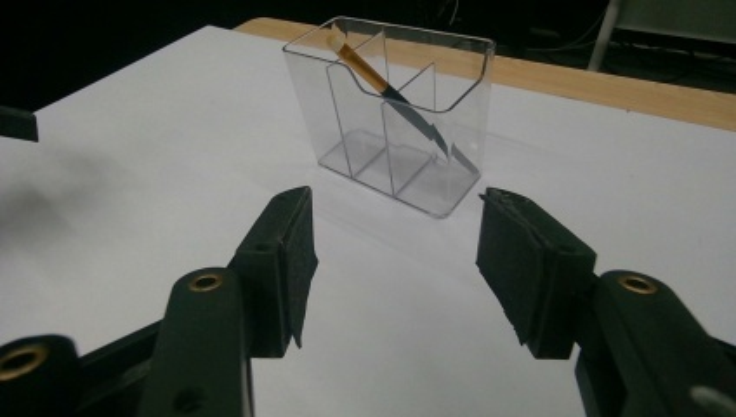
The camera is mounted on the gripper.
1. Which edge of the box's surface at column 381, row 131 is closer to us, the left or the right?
Right.
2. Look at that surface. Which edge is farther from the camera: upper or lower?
Lower.
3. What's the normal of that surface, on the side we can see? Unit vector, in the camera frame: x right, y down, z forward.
x=-0.61, y=0.64, z=-0.47
